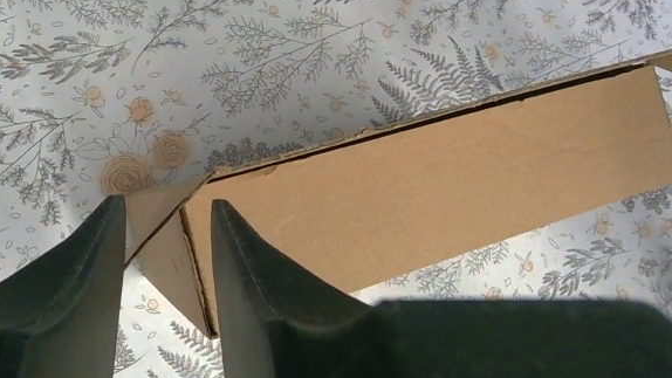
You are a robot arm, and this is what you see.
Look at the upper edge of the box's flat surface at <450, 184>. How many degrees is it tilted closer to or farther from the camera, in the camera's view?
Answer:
closer to the camera by 1°
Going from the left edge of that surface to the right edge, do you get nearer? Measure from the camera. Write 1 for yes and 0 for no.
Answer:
0
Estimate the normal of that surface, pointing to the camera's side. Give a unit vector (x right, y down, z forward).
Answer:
x=0.49, y=0.03, z=-0.87
